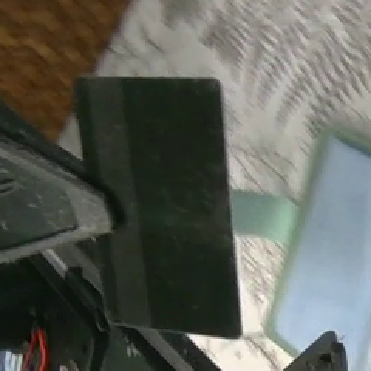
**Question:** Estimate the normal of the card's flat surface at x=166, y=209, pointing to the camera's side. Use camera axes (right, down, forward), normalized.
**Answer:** [-0.52, 0.17, -0.84]

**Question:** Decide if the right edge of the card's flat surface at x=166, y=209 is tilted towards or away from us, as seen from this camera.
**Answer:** Towards.

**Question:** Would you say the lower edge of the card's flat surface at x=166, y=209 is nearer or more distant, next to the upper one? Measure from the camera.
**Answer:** More distant.

